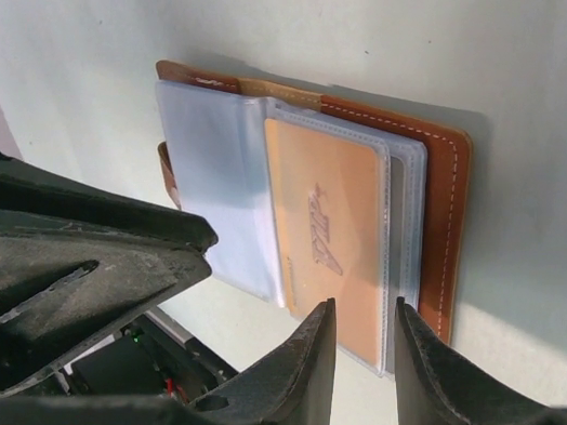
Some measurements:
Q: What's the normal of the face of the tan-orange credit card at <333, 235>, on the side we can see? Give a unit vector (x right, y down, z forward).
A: (-0.76, 0.36, -0.54)
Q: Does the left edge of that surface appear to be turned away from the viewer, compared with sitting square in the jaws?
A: yes
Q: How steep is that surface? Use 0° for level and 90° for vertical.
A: 1°
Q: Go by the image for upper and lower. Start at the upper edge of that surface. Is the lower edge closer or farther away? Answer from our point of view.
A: farther away
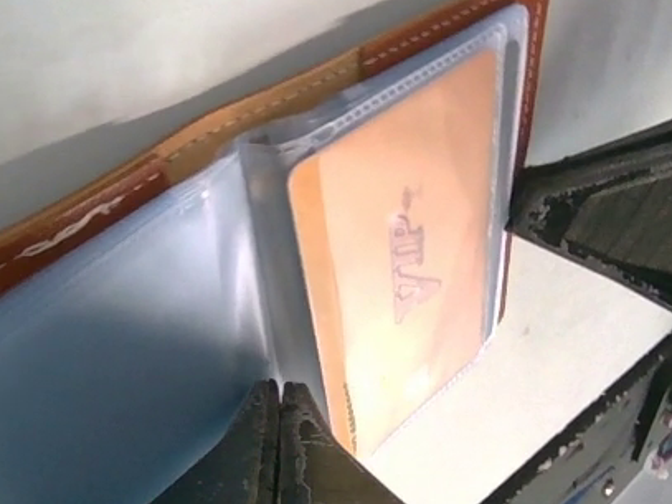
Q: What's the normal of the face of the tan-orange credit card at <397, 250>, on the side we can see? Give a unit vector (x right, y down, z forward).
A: (0.73, 0.36, -0.58)
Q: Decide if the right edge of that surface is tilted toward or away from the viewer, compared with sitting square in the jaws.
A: away
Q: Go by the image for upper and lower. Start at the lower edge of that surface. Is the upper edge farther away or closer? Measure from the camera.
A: closer
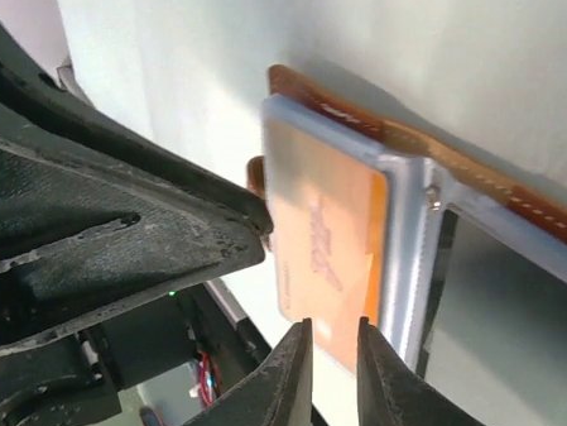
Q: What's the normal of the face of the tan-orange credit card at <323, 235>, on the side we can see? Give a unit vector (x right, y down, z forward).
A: (-0.83, 0.32, -0.46)
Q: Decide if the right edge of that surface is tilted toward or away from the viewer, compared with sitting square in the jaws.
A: toward
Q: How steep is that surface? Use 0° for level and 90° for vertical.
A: 3°
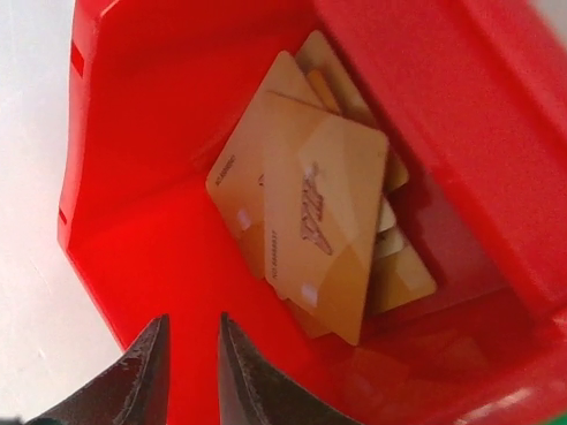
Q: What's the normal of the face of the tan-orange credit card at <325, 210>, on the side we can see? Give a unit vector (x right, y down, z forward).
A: (-0.75, 0.34, -0.57)
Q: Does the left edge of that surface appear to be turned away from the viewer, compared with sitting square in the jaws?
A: yes
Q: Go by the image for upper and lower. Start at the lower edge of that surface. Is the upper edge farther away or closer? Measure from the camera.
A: closer
